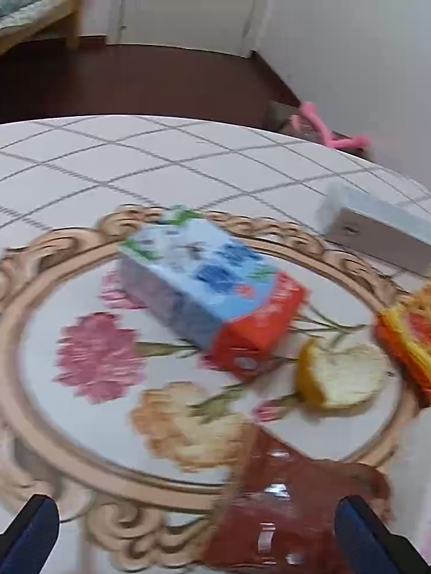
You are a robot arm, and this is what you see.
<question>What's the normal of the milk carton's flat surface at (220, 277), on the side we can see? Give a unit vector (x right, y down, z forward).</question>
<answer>x=0.24, y=-0.59, z=-0.77</answer>
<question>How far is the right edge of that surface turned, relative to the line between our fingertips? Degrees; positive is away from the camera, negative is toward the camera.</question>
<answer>10</answer>
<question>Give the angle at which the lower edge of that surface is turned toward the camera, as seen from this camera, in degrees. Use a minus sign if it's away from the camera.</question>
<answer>39</answer>
